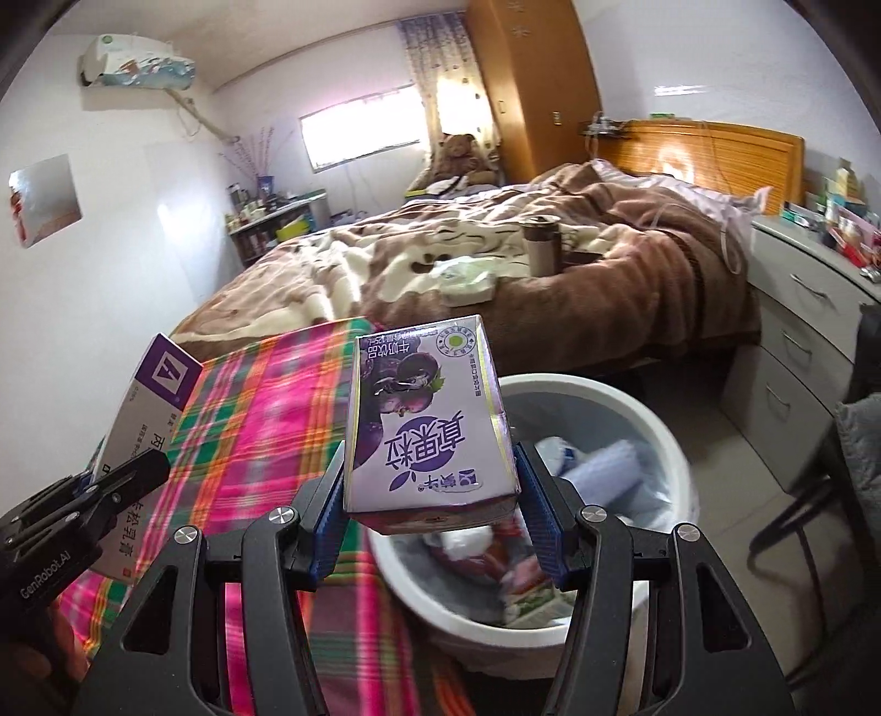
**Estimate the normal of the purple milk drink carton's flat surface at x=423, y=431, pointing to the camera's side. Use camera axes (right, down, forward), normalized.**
x=-0.14, y=-0.61, z=-0.78

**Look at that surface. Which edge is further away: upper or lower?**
upper

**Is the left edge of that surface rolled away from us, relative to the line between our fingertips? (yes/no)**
yes

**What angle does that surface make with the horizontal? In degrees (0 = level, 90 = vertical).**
18 degrees

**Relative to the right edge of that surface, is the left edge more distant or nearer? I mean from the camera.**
more distant

